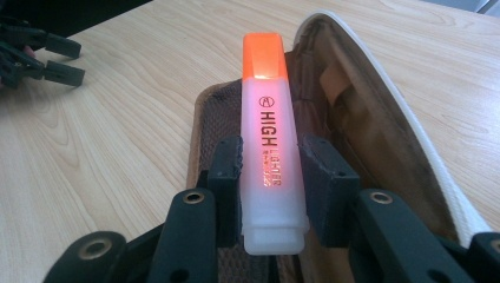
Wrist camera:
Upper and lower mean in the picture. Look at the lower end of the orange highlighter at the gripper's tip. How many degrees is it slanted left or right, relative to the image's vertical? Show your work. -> Ends: lower x=278, y=254; upper x=263, y=32
Result: 4 deg right
